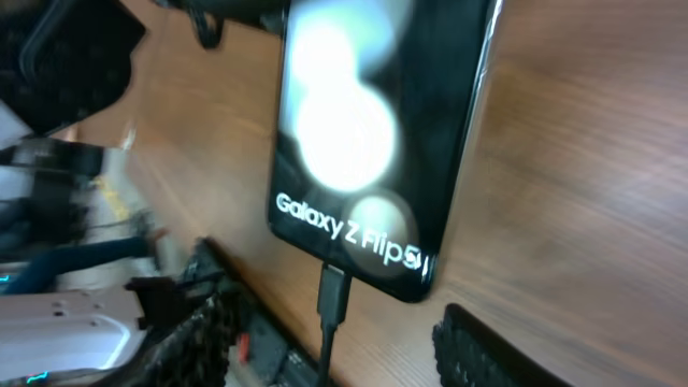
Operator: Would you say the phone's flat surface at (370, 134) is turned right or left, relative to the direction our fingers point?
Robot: Left
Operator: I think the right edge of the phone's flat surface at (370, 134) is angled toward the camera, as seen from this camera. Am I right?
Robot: Yes
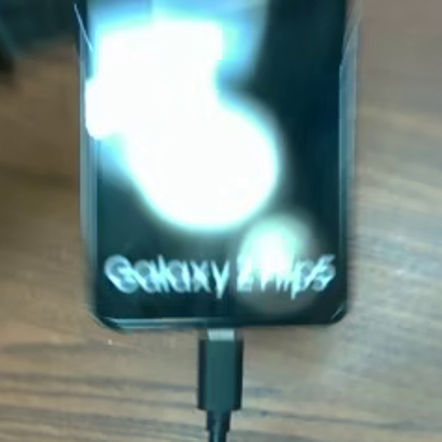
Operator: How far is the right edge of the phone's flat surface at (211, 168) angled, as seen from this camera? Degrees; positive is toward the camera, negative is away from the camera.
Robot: -11
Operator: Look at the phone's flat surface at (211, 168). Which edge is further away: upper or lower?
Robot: Upper
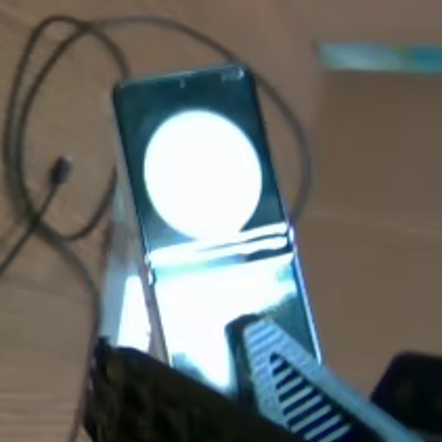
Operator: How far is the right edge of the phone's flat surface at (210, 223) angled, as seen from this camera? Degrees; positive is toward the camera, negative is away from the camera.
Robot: -38
